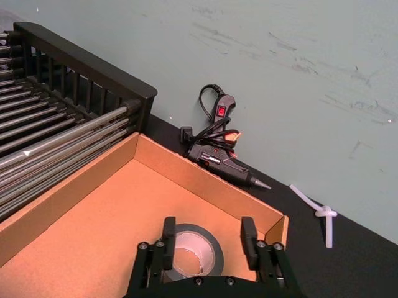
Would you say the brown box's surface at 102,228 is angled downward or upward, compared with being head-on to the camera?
Up

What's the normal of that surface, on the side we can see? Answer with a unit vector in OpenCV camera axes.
(0.32, -0.76, -0.56)

